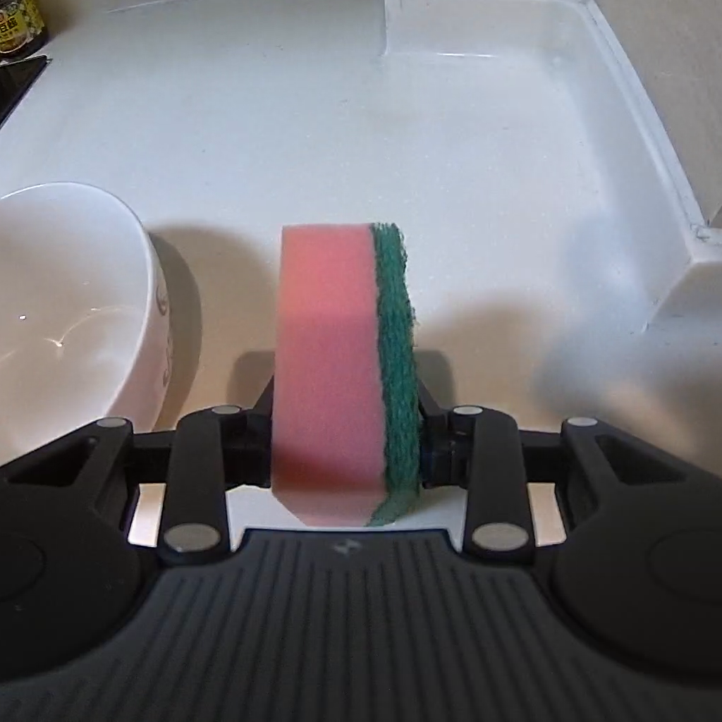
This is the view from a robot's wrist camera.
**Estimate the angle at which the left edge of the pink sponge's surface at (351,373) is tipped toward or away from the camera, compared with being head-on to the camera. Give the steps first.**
Normal (right, down, forward): [0.03, -0.29, -0.96]
Result: Toward by 1 degree

